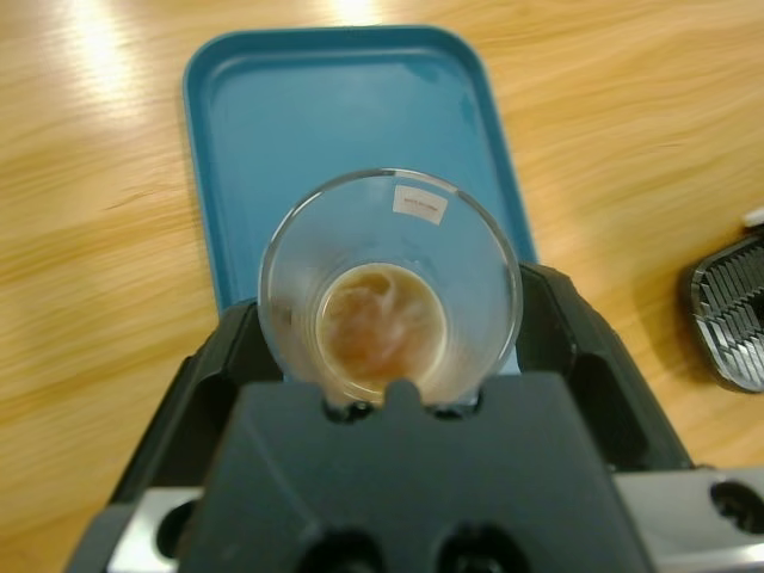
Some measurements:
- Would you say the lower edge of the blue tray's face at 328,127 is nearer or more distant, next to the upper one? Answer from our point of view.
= nearer
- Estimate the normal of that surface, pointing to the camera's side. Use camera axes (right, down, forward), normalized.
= x=0.15, y=-0.21, z=-0.97
